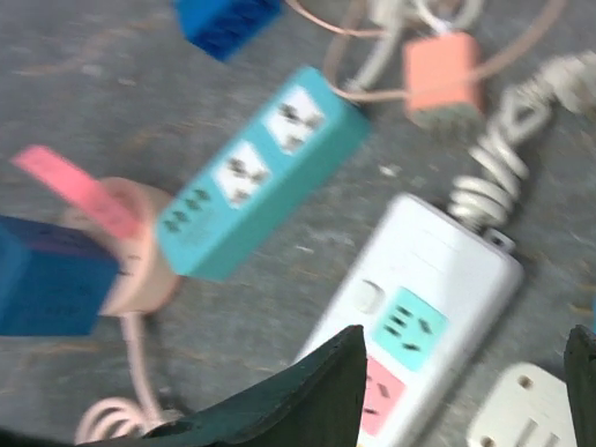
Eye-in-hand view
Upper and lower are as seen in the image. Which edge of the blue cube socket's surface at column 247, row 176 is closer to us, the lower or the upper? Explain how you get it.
Normal (right, down, forward): [-0.61, -0.20, -0.77]
Result: Lower.
